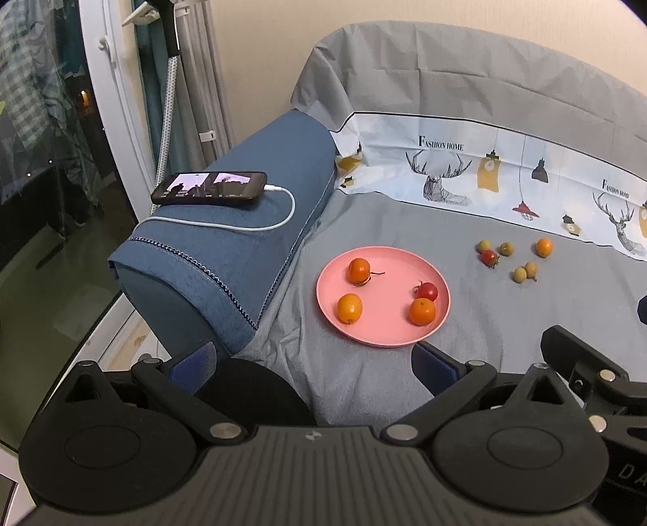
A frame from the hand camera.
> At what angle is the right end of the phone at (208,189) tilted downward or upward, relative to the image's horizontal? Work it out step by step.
Ends: right (267,187); left (151,192)
Result: 2 degrees up
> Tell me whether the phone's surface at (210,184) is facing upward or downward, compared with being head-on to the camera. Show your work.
Normal (right, down, forward): [0.05, -0.71, -0.70]
Result: up
